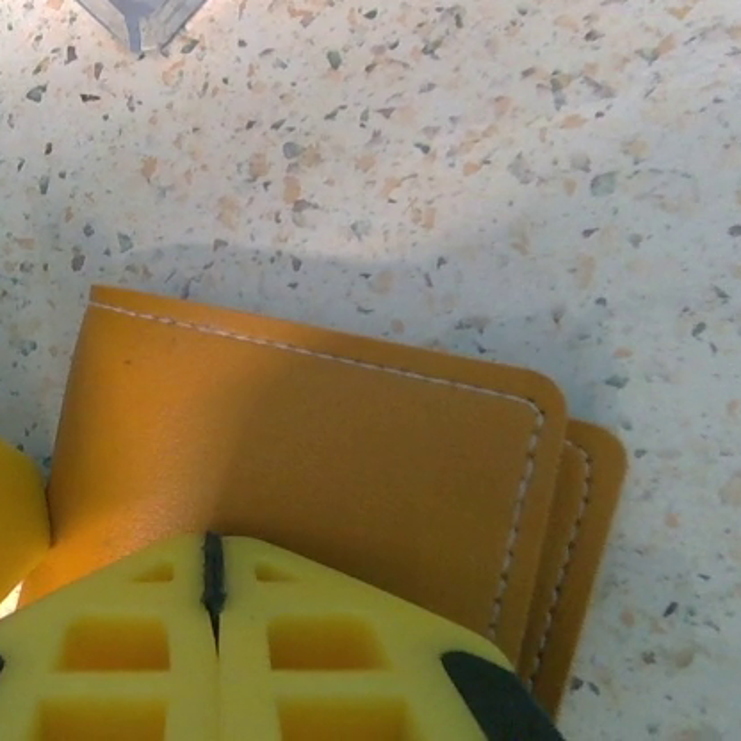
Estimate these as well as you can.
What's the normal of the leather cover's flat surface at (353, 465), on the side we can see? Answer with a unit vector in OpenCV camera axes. (-0.10, 0.12, -0.99)
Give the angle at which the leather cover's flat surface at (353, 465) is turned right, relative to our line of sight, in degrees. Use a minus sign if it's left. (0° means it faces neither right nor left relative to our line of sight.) -7
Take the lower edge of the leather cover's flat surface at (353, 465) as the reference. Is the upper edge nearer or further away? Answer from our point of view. Nearer
